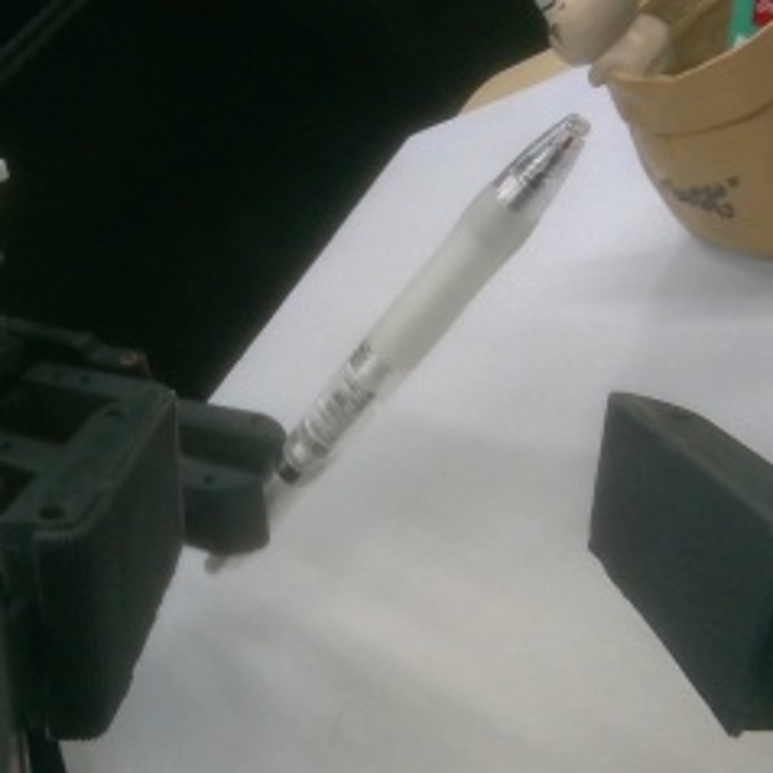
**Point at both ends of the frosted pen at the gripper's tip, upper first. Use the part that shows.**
[587, 121] and [279, 477]

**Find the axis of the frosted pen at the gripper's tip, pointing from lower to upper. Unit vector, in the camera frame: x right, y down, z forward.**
(0.57, -0.63, -0.53)

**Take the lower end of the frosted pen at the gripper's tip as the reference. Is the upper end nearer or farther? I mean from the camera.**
Nearer

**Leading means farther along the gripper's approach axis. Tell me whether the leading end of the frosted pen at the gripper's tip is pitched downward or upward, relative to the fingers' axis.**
Downward

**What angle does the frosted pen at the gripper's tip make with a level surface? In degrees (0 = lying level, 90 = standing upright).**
16 degrees

